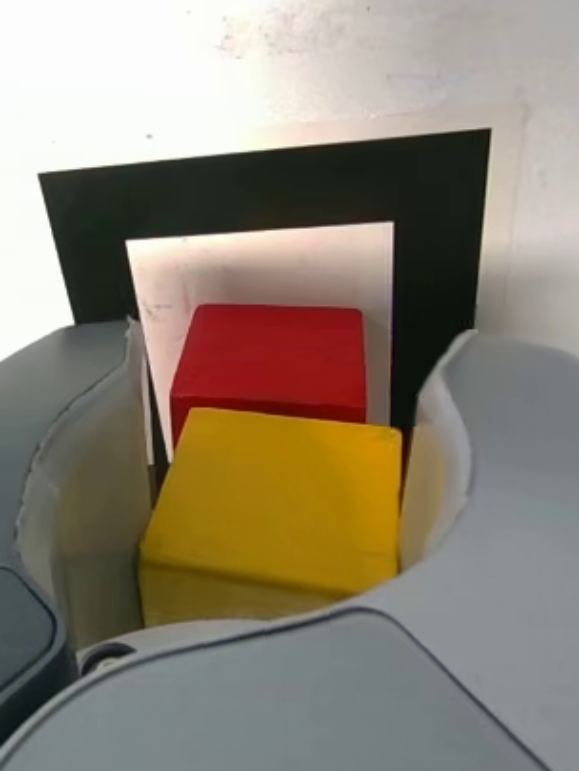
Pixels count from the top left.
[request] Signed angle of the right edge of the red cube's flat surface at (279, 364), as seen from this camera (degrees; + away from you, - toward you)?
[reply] 2
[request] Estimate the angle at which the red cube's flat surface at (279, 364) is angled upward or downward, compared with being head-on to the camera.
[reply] upward by 56 degrees
